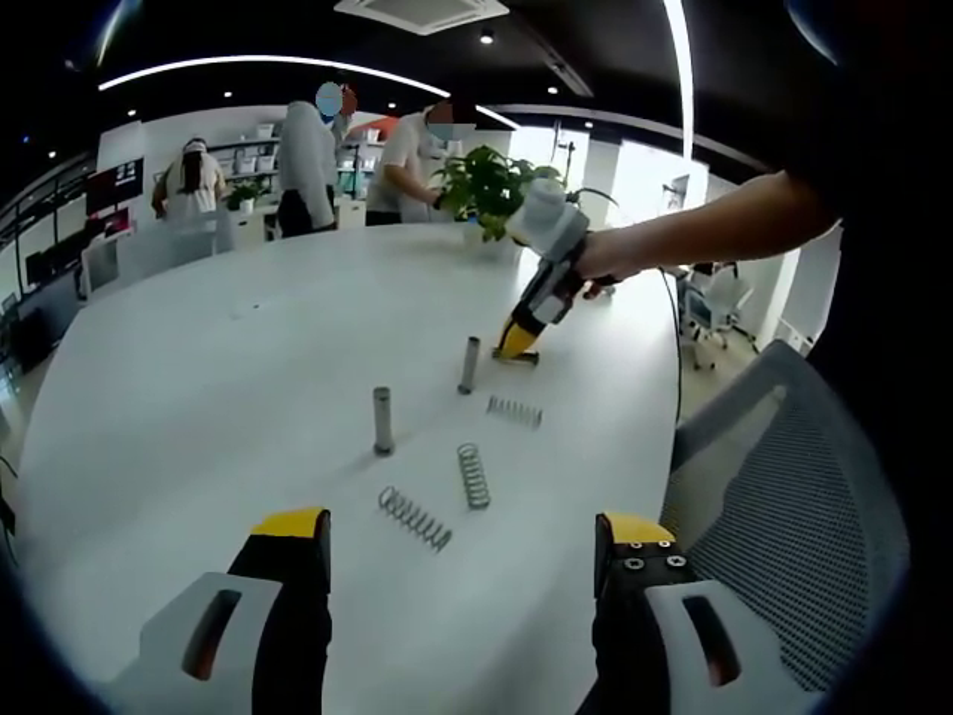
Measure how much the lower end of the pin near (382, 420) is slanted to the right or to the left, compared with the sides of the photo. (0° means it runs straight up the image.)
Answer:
4° right
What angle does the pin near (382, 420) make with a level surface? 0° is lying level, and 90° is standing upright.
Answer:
88°
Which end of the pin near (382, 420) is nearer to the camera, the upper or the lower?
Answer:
upper
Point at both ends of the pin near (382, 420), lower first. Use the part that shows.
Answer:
(385, 455) and (381, 386)
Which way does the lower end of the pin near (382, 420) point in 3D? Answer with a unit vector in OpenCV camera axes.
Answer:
[-0.15, 0.83, 0.53]
